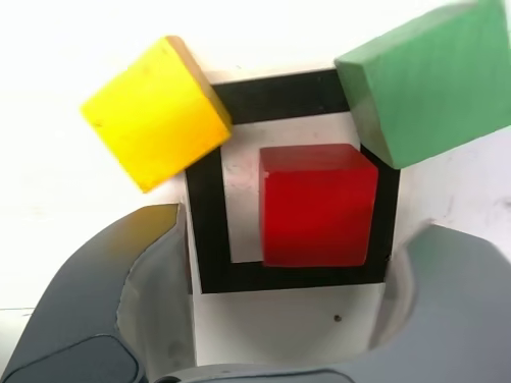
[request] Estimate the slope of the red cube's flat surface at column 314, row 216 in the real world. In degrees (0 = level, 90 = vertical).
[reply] 2°
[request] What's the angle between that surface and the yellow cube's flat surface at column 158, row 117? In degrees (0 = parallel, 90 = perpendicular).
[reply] 2°
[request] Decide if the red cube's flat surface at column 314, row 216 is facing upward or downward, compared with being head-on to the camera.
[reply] Downward
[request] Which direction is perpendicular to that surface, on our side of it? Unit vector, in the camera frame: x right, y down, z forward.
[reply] (0.07, 0.30, -0.95)
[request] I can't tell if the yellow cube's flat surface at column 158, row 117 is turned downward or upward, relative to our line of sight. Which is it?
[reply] Downward
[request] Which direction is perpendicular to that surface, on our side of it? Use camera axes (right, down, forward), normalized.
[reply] (0.07, 0.33, -0.94)
